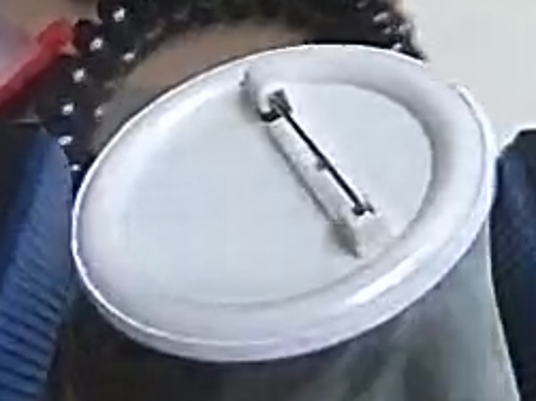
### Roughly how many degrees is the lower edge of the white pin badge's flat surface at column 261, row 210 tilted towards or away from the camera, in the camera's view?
35° towards

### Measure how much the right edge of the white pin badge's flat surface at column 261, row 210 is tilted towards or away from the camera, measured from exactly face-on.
12° towards

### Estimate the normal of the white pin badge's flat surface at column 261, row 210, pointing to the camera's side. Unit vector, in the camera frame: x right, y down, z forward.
x=-0.17, y=-0.57, z=-0.81

